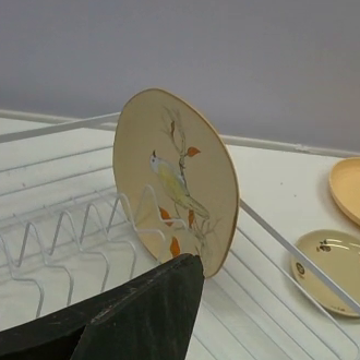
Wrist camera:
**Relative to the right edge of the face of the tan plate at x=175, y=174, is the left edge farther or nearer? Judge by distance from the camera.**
Farther.

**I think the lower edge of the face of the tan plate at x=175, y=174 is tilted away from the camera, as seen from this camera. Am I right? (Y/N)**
Y

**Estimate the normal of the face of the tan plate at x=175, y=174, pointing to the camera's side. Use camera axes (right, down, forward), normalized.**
x=-0.72, y=0.14, z=-0.68

